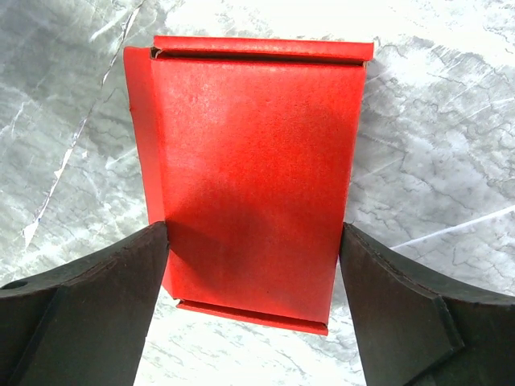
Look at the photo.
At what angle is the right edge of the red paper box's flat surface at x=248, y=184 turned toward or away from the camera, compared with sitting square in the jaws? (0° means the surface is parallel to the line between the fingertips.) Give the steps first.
Normal (right, down, forward): x=-0.19, y=0.38, z=-0.90
Line between the fingertips: x=1.00, y=0.00, z=-0.03
Result: 10 deg toward the camera
